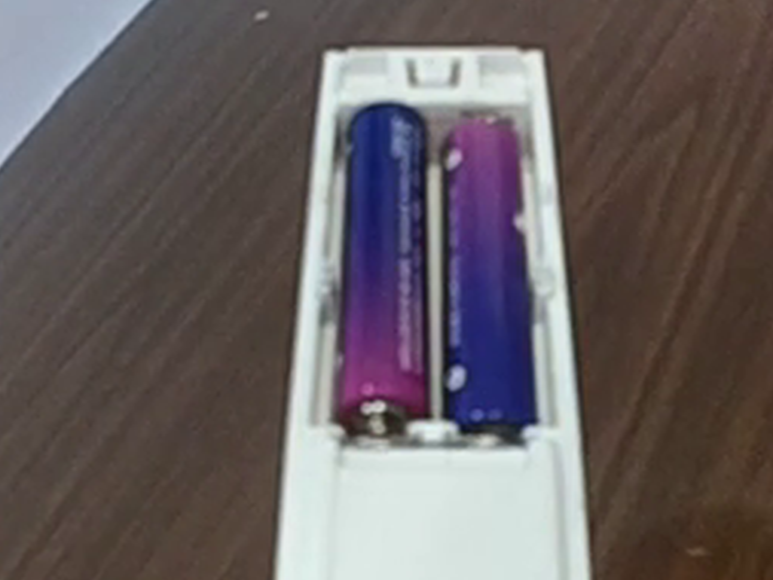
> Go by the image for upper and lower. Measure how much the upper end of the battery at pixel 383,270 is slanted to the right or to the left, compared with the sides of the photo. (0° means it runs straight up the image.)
Right by 1°
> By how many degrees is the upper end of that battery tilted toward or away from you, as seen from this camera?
Away by 40°
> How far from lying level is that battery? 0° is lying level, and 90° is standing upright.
8°
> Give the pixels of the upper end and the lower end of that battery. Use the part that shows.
386,105 and 381,435
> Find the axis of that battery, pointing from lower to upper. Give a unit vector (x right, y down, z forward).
(0.01, -0.79, 0.61)
